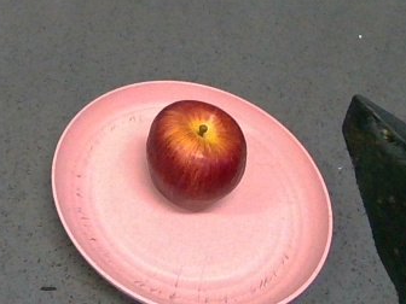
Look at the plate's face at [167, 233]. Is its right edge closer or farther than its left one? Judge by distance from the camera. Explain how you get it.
Normal (right, down, forward): [0.21, -0.63, -0.75]
Result: farther
